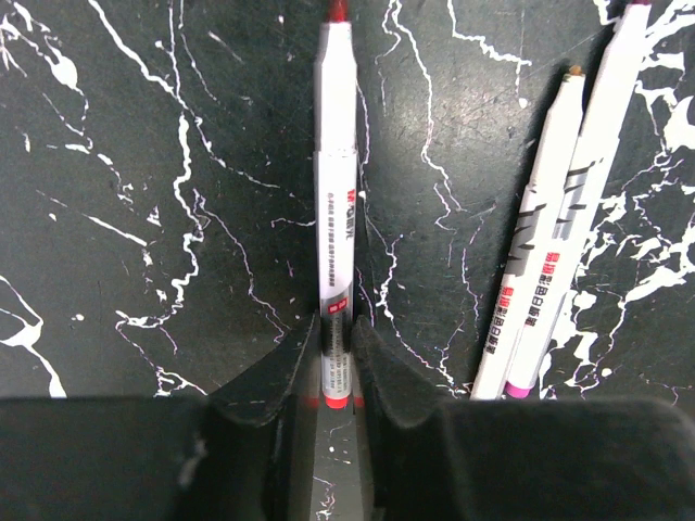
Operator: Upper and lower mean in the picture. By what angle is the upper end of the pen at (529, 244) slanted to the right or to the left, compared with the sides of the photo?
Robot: 16° right
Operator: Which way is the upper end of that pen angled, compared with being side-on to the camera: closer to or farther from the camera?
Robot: closer
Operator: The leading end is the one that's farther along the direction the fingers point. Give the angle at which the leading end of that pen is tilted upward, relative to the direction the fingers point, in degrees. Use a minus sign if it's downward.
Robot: 73
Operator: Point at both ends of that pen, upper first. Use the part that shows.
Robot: (580, 66) and (482, 402)
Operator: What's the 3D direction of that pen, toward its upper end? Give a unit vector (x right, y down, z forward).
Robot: [0.03, -0.85, -0.53]
